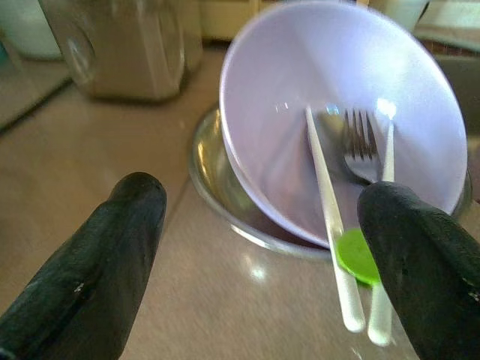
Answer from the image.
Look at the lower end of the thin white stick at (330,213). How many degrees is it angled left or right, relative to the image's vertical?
12 degrees right
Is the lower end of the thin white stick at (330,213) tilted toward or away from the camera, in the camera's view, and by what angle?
45 degrees toward the camera
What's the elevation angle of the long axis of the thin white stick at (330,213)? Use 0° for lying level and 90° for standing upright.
3 degrees
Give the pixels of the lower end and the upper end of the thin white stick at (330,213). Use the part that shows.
(354,332) and (307,107)
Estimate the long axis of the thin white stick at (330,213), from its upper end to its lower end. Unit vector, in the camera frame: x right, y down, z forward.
x=-0.05, y=0.69, z=-0.73
